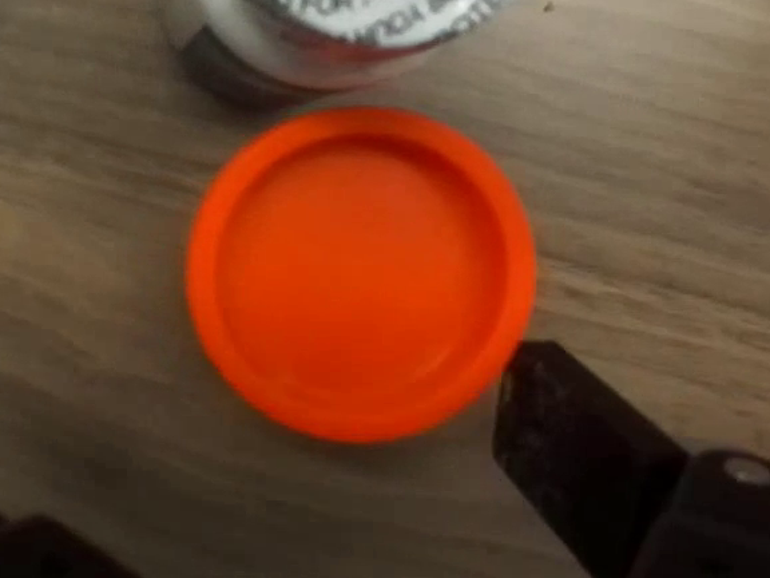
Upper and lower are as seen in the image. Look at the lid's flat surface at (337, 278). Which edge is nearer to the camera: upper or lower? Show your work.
Normal (right, down, forward): [0.25, 0.16, -0.95]
Result: Upper
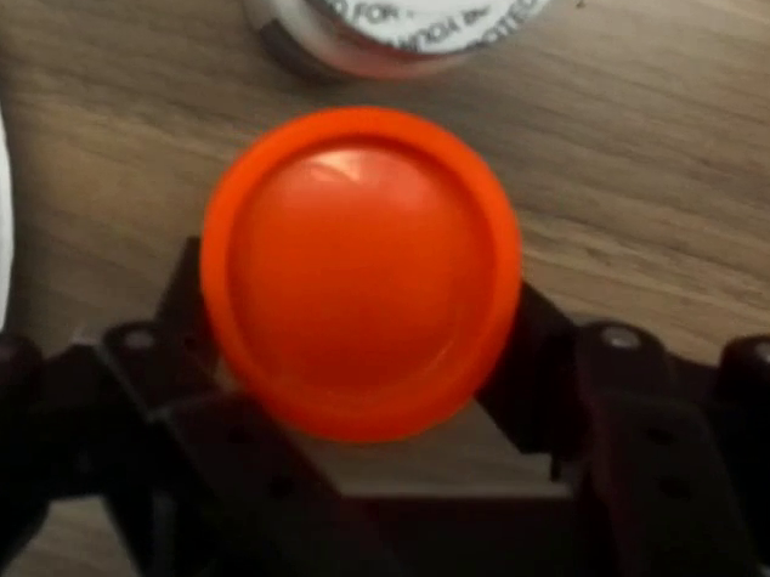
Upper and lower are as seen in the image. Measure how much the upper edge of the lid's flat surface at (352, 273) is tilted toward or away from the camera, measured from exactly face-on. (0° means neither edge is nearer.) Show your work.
Normal (right, down, forward): [0.13, 0.11, -0.99]
Result: 5° toward
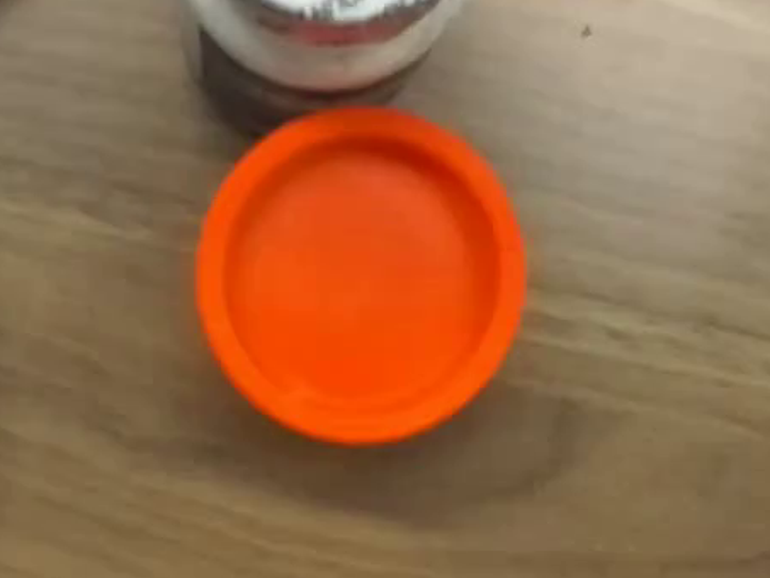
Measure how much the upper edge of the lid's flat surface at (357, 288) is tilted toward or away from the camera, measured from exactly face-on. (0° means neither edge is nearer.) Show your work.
Normal (right, down, forward): [0.11, -0.03, -0.99]
Result: 2° away
